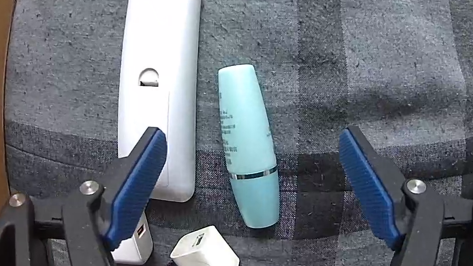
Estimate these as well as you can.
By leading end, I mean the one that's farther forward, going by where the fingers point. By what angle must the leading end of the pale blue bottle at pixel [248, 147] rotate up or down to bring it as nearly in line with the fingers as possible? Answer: turn it 64° down
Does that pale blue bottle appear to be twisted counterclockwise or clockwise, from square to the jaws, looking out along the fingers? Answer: counterclockwise
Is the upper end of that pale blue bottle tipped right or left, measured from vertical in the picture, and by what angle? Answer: 11° left
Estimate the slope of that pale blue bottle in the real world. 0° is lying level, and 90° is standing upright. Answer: 1°
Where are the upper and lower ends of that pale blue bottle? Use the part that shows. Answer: [233, 65] and [264, 228]
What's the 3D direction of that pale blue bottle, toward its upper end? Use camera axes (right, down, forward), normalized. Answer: x=-0.18, y=-0.98, z=-0.07
